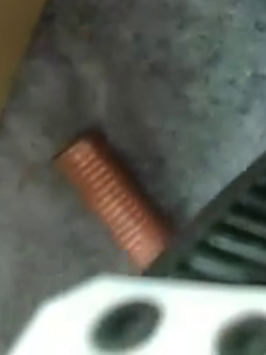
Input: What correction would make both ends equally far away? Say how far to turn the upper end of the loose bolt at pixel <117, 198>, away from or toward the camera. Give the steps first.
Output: Ends: upper <73, 140>; lower <160, 256>
Axis, lower to upper (right, down, forward): (-0.59, -0.81, -0.07)
Result: turn it 5 deg away from the camera
